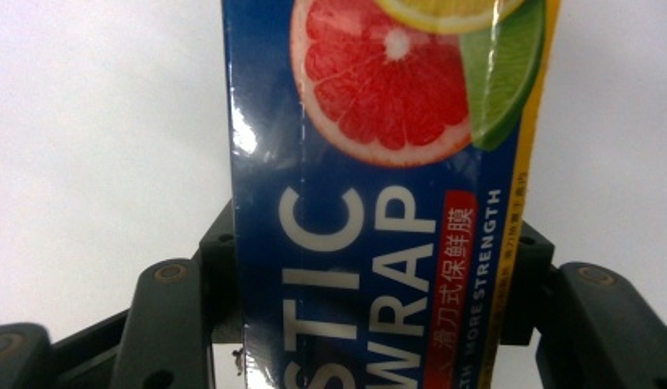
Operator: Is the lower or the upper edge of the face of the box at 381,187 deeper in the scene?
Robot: Lower
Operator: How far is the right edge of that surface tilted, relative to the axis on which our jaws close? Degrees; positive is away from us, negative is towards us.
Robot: -3
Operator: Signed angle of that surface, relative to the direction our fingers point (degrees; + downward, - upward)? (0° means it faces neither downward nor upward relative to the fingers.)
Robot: -2
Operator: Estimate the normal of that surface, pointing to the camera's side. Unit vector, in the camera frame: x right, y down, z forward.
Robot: (-0.02, 0.27, -0.96)
